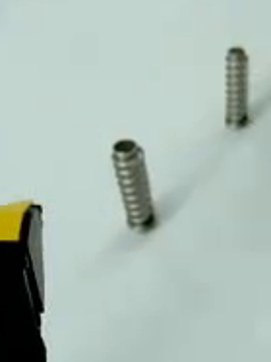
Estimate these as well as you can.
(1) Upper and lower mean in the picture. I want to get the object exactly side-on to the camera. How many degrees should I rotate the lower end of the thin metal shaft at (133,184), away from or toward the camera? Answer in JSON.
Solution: {"turn": "toward", "degrees": 45}
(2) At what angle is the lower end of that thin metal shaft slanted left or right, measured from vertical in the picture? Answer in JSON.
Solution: {"direction": "right", "degrees": 12}
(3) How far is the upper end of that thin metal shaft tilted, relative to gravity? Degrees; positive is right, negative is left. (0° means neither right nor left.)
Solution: 0
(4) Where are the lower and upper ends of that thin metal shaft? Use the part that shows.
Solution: (143,229) and (124,139)
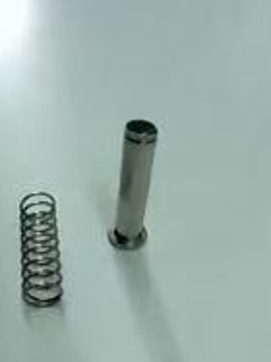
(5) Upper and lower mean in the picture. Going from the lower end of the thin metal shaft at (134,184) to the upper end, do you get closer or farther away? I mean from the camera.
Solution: closer
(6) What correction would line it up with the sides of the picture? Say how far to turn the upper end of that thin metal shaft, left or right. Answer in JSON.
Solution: {"turn": "left", "degrees": 7}
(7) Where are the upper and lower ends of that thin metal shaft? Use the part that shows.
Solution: (142,120) and (125,249)
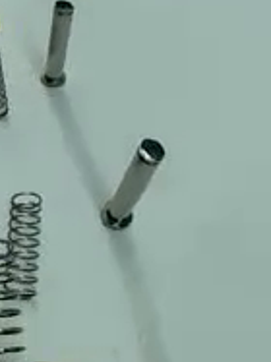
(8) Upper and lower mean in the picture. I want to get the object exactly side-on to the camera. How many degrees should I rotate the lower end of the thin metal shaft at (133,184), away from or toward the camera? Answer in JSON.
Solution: {"turn": "toward", "degrees": 54}
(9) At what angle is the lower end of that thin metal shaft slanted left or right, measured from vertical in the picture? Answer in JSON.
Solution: {"direction": "left", "degrees": 28}
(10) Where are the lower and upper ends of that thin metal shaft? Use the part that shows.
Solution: (109,227) and (156,141)
